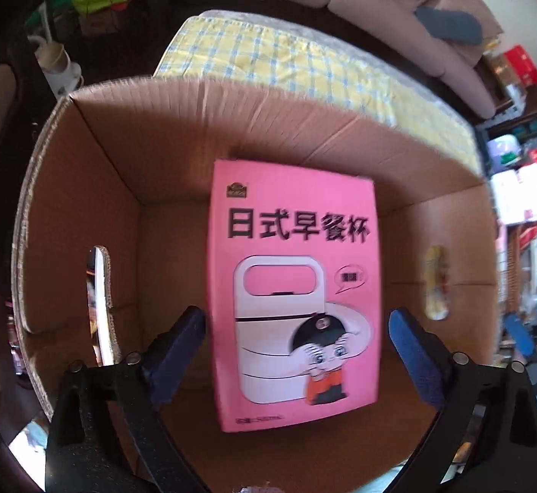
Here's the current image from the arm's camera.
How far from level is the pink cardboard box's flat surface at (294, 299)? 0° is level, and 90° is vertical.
5°
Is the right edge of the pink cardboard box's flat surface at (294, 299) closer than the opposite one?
Nope
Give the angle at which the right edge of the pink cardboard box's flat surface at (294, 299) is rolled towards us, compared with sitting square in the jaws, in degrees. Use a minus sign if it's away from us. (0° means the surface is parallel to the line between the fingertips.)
-18
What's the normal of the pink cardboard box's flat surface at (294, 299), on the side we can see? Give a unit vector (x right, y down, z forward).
(0.21, -0.11, -0.97)
